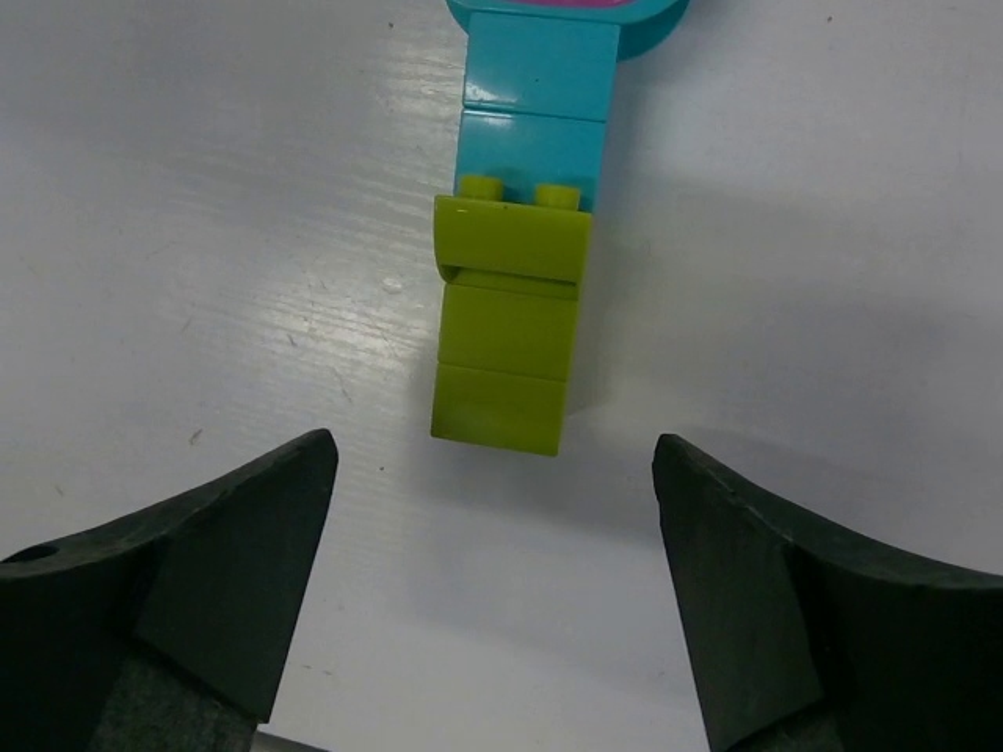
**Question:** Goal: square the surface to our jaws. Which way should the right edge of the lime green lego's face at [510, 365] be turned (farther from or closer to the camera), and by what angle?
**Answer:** Turn it farther from the camera by 6°.

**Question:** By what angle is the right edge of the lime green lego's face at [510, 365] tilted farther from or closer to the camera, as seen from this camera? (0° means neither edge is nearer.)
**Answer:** Closer to the camera by 7°.

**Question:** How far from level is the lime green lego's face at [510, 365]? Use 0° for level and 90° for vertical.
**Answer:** 3°.

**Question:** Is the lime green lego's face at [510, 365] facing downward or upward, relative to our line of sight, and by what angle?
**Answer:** Downward by 15°.

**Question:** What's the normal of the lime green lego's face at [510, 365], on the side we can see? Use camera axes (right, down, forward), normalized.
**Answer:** [-0.13, 0.28, -0.95]

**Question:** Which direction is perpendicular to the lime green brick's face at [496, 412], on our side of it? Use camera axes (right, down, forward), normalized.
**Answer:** [-0.12, 0.28, -0.95]

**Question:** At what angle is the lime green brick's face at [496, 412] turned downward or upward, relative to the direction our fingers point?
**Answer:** Upward by 34°.

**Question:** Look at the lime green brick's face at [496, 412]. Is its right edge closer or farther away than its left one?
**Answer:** Closer.

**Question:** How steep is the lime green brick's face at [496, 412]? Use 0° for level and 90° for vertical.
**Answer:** 3°.

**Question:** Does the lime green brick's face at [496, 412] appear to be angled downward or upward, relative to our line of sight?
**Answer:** Downward.

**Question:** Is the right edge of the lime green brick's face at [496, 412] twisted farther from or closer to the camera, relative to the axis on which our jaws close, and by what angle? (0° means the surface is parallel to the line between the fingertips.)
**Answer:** Closer to the camera by 5°.

